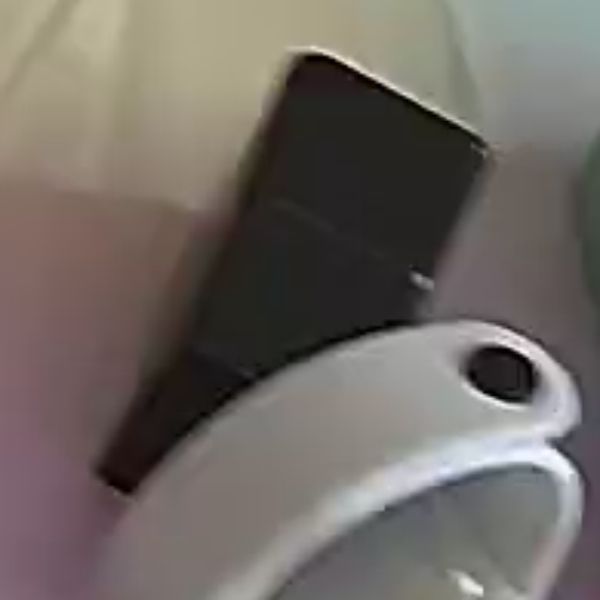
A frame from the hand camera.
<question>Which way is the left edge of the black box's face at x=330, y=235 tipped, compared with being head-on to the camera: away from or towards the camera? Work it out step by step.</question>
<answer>Normal (right, down, forward): (0.29, -0.50, -0.82)
Result: Towards the camera.</answer>
